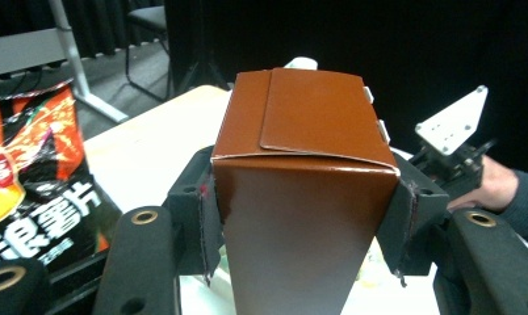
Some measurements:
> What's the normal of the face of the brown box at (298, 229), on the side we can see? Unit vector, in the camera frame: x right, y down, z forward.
(-0.06, 0.58, -0.81)
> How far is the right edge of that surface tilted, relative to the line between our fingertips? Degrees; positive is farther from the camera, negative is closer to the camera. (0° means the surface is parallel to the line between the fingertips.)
-3
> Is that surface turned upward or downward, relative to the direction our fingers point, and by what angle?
down by 18 degrees
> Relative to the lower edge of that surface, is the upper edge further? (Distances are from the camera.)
no
